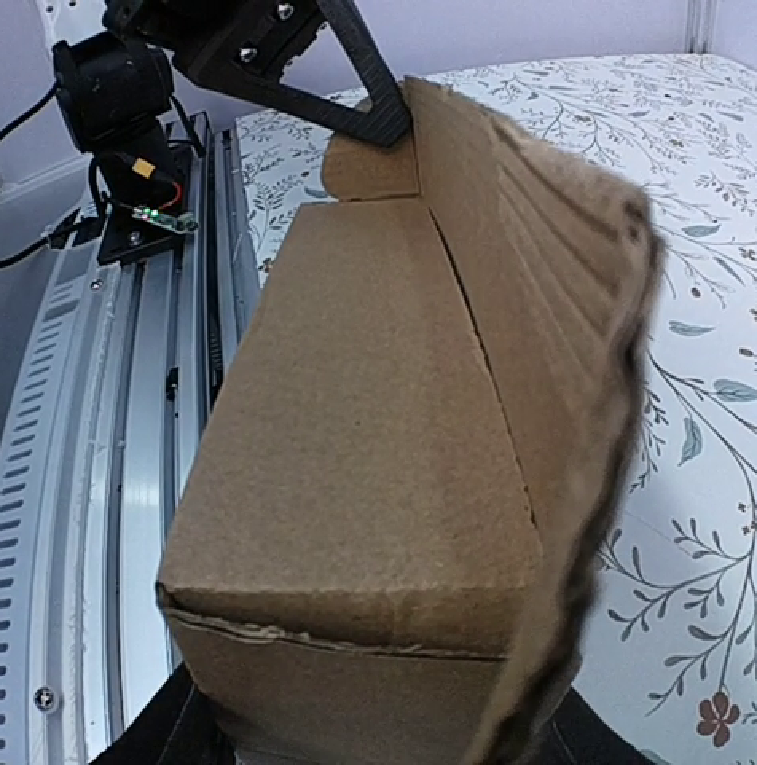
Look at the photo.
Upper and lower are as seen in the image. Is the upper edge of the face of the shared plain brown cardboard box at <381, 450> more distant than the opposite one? Yes
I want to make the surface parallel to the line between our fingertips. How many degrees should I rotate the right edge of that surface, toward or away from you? Turn it 2 degrees away from me
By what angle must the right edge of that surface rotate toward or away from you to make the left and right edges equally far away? Turn it 2 degrees away from me
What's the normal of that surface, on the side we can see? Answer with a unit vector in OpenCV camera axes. x=-0.03, y=-0.83, z=-0.56
